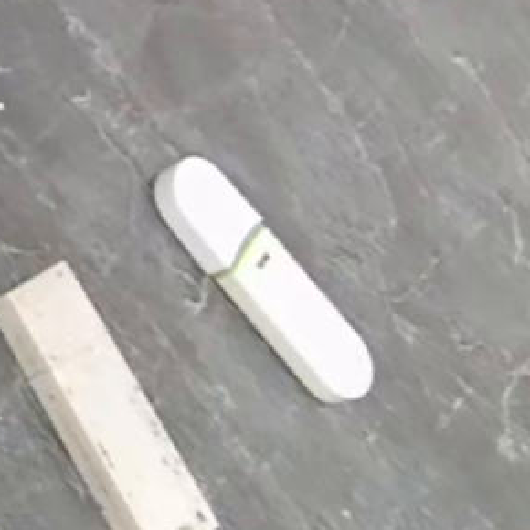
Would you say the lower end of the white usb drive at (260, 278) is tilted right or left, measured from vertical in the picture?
right
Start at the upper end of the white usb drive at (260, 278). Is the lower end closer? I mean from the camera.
no
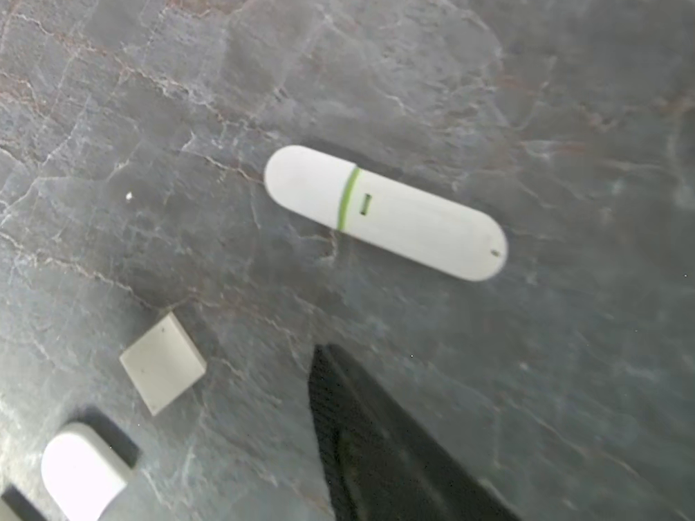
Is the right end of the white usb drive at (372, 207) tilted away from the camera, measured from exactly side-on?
yes
